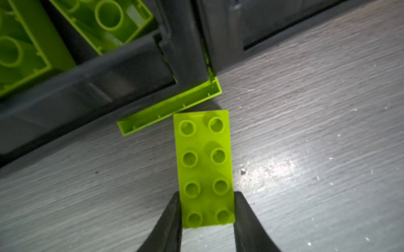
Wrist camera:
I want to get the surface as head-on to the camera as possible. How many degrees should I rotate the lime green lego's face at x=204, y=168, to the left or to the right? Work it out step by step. Normal (right, down, forward): (-0.01, 0.06, -1.00)
Result: turn it to the left by 1°
